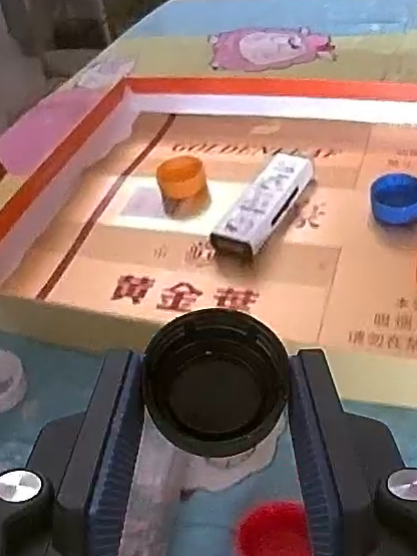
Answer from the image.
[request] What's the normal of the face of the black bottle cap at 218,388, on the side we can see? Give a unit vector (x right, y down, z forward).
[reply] (-0.12, -0.08, -0.99)
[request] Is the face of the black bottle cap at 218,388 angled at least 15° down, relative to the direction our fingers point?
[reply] no
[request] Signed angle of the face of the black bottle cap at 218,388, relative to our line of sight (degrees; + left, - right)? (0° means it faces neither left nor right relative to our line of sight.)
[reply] 6
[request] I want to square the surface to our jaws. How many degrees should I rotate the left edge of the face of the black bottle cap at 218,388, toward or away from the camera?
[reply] turn it 6° toward the camera
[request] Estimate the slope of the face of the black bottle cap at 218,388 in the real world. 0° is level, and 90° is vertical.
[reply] 42°
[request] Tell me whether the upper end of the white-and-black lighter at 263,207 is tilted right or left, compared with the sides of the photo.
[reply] right
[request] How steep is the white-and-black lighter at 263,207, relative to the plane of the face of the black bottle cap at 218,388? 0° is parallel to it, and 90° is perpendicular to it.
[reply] 32°
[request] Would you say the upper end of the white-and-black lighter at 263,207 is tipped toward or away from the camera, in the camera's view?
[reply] away from the camera
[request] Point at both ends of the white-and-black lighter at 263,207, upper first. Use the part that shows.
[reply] 305,155 and 221,258
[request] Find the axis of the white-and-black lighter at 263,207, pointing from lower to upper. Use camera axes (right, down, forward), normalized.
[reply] (0.54, -0.66, 0.52)
